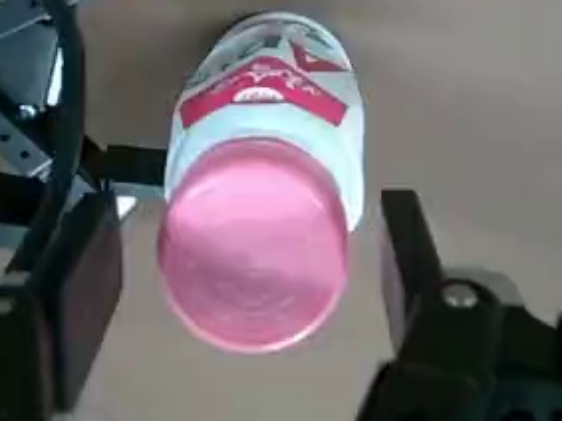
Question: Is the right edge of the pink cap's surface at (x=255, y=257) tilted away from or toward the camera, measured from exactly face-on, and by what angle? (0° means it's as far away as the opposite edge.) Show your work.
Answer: Normal (right, down, forward): [-0.04, 0.21, -0.98]
Result: 4° toward

